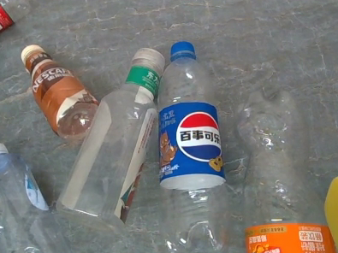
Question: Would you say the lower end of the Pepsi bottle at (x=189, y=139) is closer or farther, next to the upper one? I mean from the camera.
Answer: Closer

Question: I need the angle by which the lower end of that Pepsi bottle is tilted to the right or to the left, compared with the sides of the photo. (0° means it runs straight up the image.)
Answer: To the right by 4 degrees

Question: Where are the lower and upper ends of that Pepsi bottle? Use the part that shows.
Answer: (x=197, y=251) and (x=182, y=41)

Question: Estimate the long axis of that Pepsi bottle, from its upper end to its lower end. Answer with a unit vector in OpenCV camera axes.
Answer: (0.03, 0.92, -0.39)

